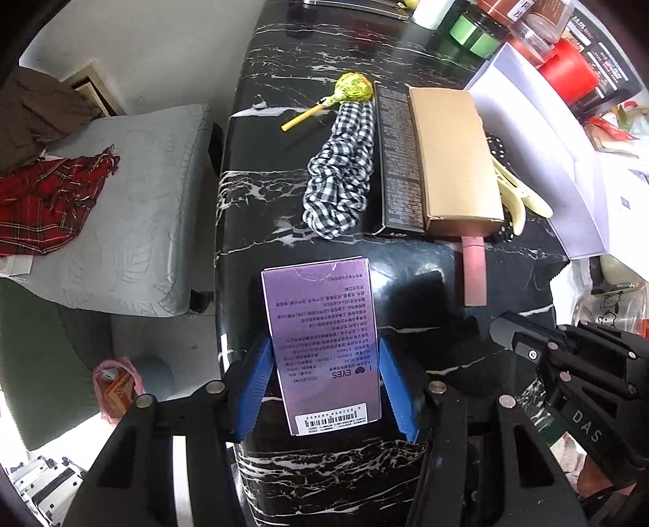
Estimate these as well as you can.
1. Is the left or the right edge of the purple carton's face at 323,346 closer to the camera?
left
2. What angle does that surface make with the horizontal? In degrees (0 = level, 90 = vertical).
3 degrees
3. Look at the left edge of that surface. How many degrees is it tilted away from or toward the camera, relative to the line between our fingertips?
toward by 7 degrees
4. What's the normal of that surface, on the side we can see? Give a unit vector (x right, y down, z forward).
(0.15, -0.09, -0.99)
